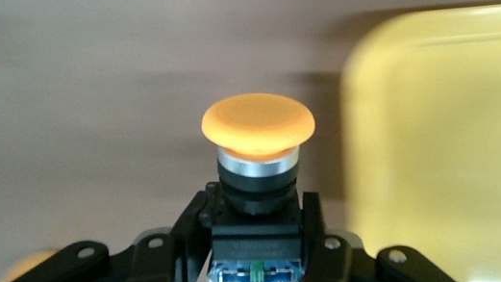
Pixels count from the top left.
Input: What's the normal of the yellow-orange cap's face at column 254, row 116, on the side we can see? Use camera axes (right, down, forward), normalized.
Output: [-0.05, -0.81, -0.59]
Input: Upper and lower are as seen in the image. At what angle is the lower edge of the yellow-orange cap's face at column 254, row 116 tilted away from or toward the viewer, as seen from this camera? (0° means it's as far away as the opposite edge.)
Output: 58° toward
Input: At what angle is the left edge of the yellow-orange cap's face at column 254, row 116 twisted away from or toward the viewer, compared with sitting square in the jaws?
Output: 0°
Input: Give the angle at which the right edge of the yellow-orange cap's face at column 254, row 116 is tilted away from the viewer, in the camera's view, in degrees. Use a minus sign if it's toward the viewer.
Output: -4
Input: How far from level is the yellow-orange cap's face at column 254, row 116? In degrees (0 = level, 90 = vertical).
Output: 82°
